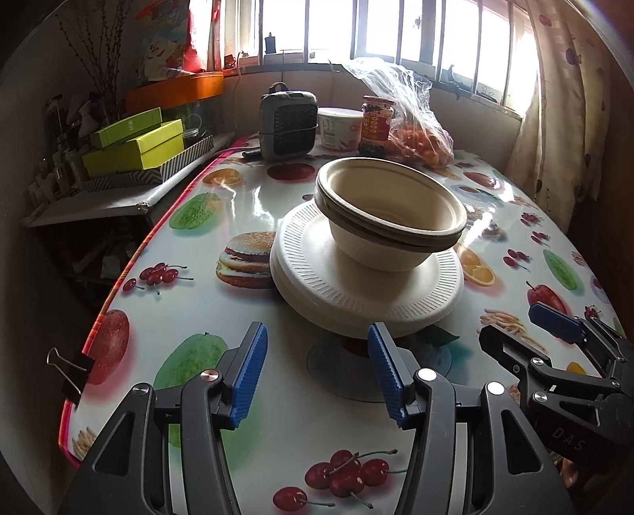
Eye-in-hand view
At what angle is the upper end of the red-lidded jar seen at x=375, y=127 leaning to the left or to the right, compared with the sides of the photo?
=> right by 9°
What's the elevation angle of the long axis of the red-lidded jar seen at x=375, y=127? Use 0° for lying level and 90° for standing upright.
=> 87°
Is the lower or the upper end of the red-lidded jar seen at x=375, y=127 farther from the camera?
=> lower
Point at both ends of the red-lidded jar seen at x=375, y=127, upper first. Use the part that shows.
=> x=380, y=97 and x=370, y=157
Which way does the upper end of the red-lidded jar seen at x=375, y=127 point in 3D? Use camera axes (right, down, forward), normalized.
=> x=0.07, y=-0.76, z=-0.65
